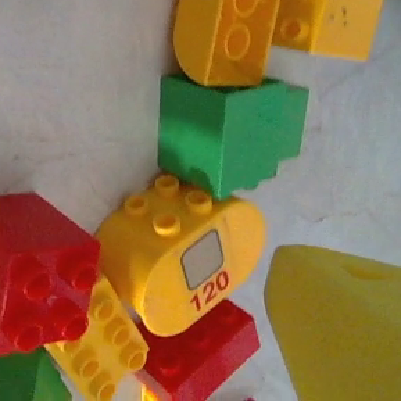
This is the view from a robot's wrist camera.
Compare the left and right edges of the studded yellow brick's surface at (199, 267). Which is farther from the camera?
Right.
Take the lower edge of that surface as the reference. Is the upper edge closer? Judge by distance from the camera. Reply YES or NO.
YES
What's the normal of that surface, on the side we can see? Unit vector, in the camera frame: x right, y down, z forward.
[0.71, 0.36, -0.61]
